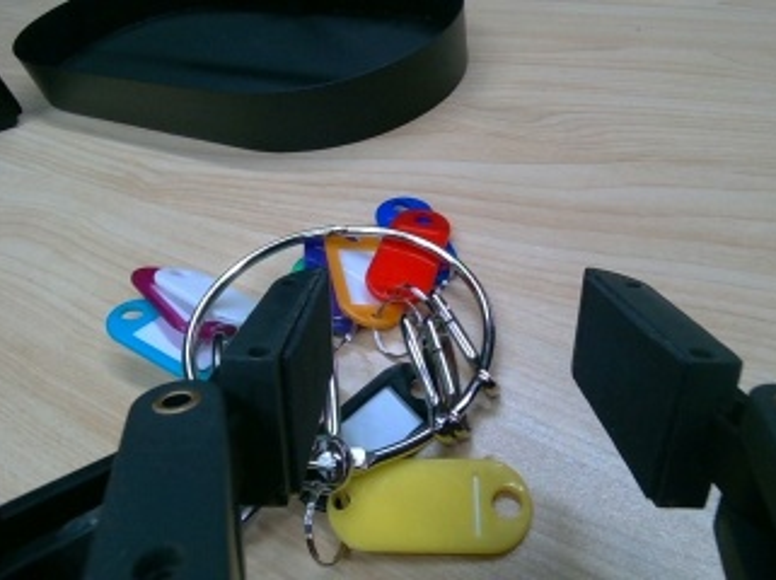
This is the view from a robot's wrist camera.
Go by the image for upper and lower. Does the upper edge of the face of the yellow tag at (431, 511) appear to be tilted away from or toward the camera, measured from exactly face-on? away
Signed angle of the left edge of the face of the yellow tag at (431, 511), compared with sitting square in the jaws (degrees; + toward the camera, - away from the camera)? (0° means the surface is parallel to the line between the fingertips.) -3
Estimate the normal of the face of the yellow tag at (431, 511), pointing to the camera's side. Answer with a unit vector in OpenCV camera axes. x=-0.09, y=-0.53, z=-0.84
